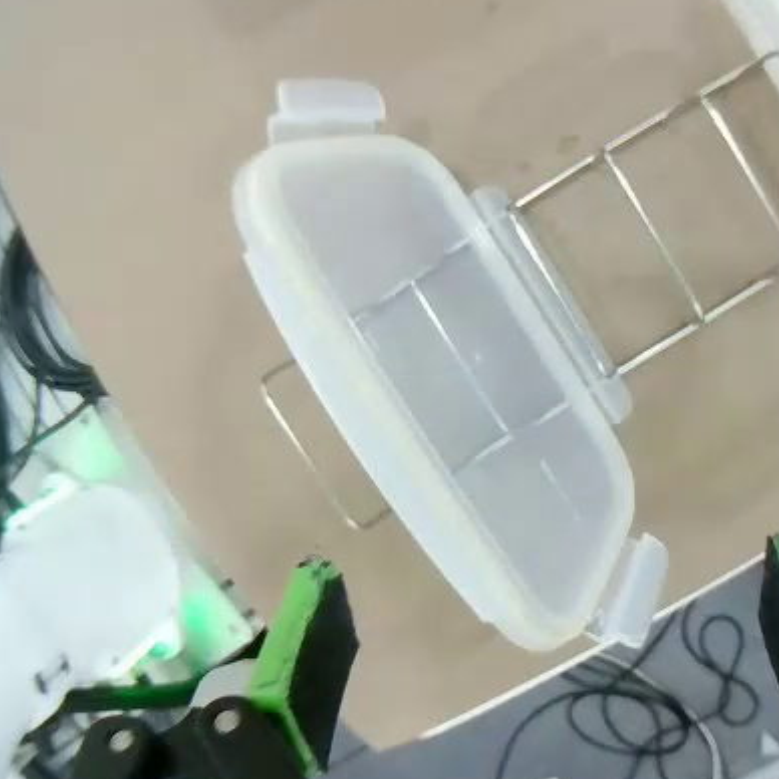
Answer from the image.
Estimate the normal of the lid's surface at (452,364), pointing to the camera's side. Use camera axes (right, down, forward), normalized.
[0.71, -0.46, -0.53]
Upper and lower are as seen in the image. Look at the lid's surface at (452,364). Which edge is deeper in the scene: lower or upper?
The upper edge
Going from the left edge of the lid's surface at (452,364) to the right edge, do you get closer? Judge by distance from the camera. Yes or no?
No
